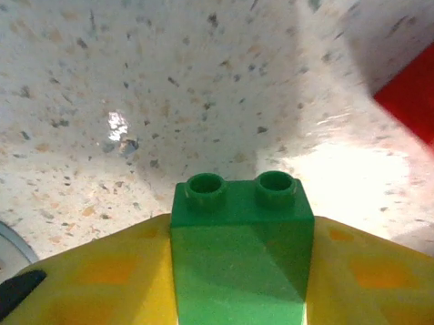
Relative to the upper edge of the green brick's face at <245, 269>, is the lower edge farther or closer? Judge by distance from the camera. farther
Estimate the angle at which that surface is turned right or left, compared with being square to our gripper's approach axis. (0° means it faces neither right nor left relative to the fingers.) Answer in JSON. {"direction": "right", "degrees": 5}
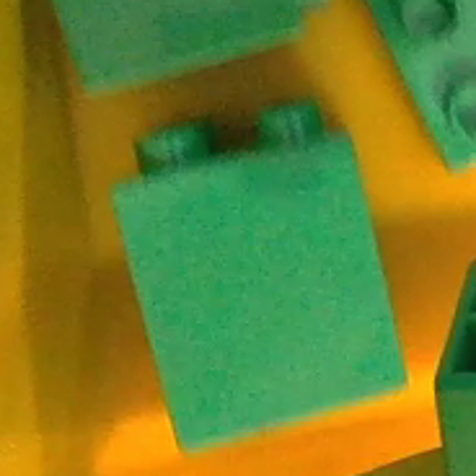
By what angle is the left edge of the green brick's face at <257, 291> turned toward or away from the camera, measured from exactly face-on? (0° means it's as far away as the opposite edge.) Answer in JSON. {"direction": "away", "degrees": 1}
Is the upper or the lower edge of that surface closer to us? the upper edge
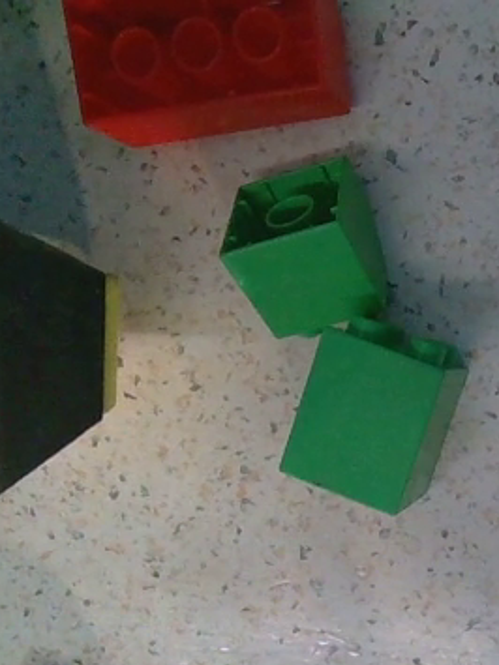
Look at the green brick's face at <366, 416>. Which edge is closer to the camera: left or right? the right edge
